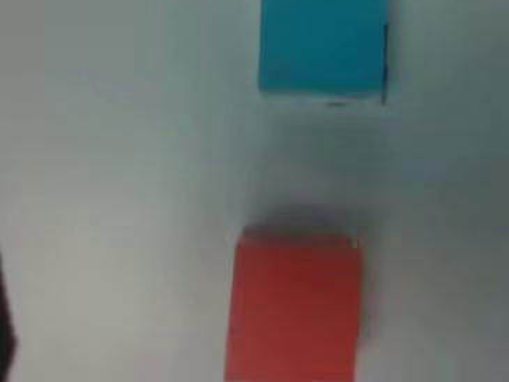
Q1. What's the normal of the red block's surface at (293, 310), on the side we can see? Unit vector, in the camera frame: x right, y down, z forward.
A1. [-0.03, 0.06, -1.00]

